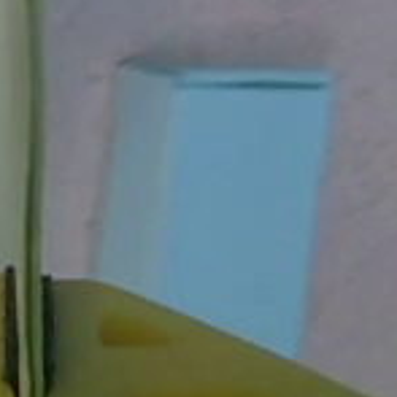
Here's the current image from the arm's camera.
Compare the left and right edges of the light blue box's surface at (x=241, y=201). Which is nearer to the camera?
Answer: left
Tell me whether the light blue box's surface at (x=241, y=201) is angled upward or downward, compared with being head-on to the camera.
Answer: down
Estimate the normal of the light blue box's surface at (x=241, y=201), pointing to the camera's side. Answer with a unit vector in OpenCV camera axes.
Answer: [0.62, 0.26, -0.74]
